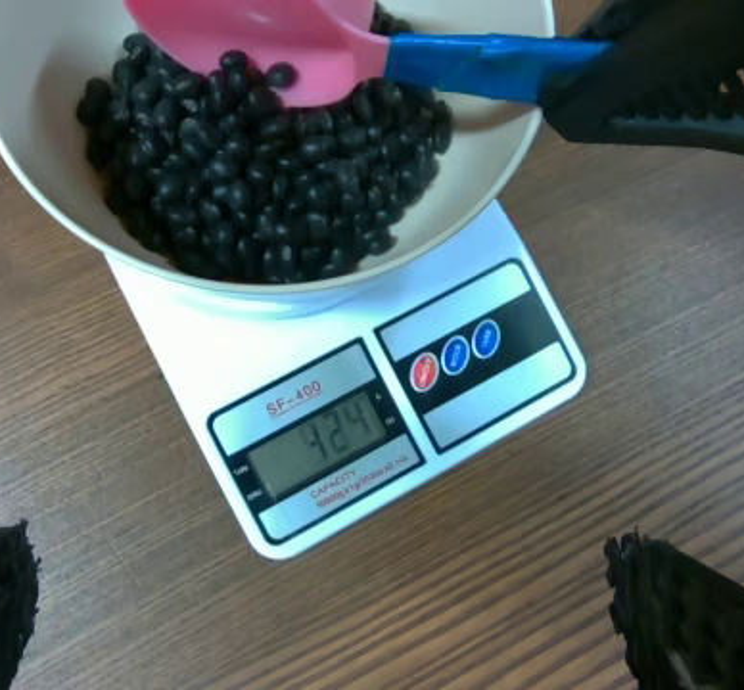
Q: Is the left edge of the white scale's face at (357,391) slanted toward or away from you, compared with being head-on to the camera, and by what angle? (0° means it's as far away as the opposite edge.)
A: 8° toward.
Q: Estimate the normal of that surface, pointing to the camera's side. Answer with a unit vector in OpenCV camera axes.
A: x=0.16, y=-0.09, z=-0.98
